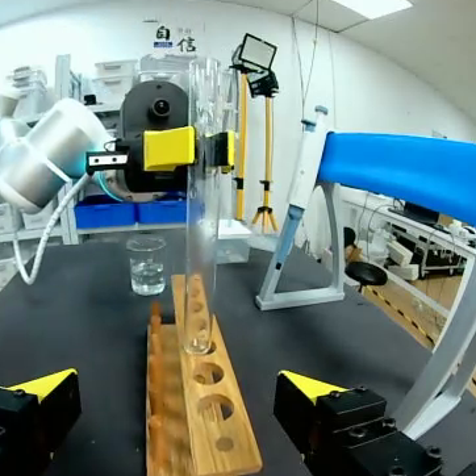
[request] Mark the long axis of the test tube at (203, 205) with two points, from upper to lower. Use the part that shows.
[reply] (206, 58) and (195, 354)
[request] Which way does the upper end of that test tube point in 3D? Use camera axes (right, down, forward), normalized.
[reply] [0.08, -0.97, -0.23]
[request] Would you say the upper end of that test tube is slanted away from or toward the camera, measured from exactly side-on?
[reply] toward
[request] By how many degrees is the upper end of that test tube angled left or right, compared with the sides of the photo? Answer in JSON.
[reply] {"direction": "right", "degrees": 2}
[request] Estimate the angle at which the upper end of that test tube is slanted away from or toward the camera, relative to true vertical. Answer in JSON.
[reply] {"direction": "away", "degrees": 3}
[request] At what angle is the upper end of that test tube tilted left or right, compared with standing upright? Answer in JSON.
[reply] {"direction": "right", "degrees": 2}
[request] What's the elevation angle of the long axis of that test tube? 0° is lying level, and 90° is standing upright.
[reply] 86°
